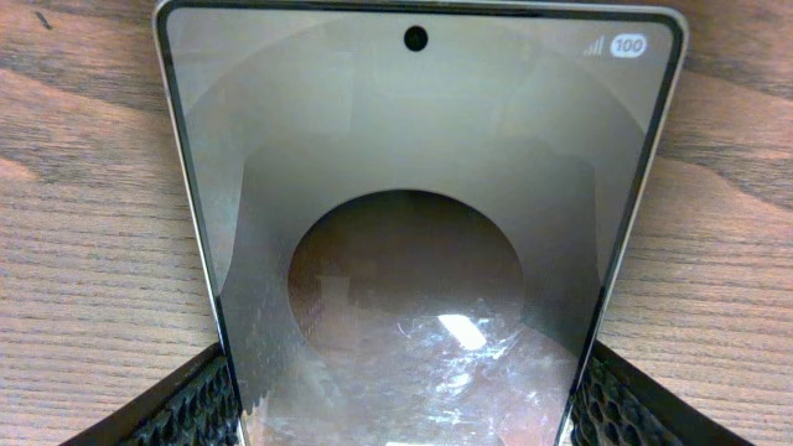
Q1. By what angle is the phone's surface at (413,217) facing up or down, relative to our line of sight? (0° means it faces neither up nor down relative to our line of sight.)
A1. Down by 24°.

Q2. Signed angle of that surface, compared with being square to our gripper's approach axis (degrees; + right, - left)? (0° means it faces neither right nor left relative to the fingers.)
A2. 0

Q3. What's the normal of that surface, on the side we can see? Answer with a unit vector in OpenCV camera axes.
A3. (-0.02, 0.42, -0.91)

